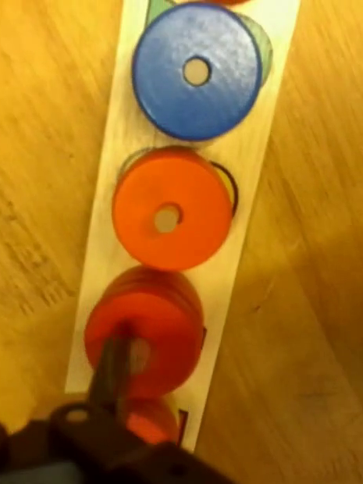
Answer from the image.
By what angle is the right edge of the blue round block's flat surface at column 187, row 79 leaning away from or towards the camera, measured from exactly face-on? Towards the camera by 1 deg
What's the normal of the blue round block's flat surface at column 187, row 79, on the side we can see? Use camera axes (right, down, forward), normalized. [-0.02, 0.25, -0.97]
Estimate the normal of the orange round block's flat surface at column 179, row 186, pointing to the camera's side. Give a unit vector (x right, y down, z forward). [-0.03, 0.24, -0.97]
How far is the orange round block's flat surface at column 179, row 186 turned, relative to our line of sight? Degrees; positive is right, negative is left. -2
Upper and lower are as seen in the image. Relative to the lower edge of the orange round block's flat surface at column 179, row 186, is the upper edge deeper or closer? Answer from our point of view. Closer
